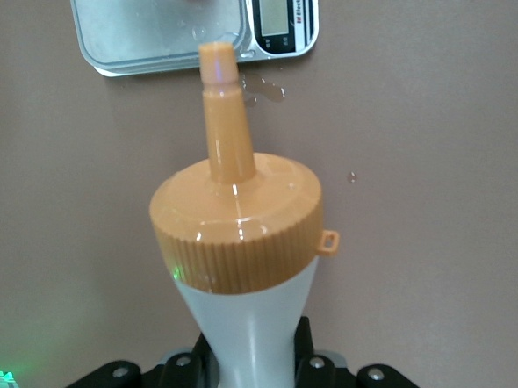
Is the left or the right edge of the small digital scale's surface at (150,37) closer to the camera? the right edge
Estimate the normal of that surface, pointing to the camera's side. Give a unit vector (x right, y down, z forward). x=-0.23, y=0.23, z=-0.95
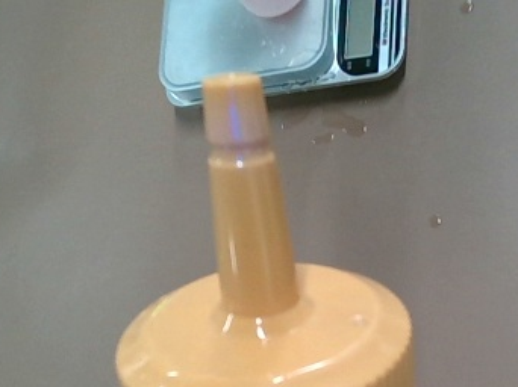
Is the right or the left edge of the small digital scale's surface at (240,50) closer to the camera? the right edge
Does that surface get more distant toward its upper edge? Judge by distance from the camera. yes
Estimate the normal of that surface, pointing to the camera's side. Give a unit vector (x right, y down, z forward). x=-0.45, y=-0.32, z=-0.83
